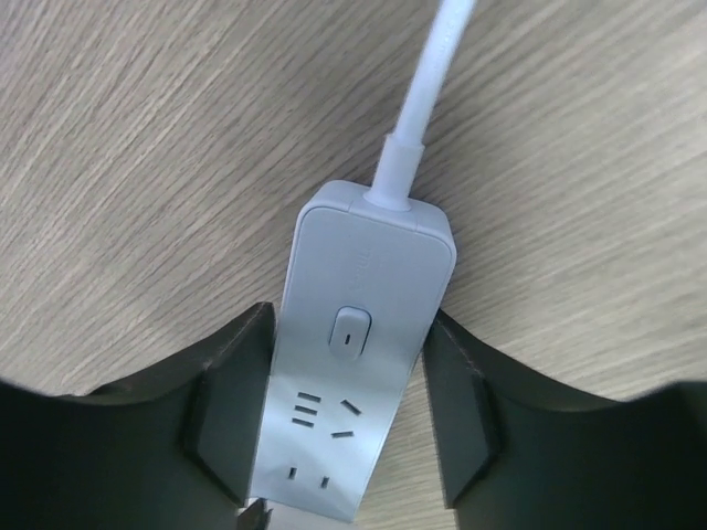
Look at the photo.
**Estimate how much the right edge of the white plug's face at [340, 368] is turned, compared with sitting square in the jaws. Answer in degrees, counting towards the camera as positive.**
7

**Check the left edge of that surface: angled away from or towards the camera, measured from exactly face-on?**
Away from the camera

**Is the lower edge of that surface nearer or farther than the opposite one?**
Farther

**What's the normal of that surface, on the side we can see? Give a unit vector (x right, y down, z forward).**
[-0.13, 0.42, -0.90]

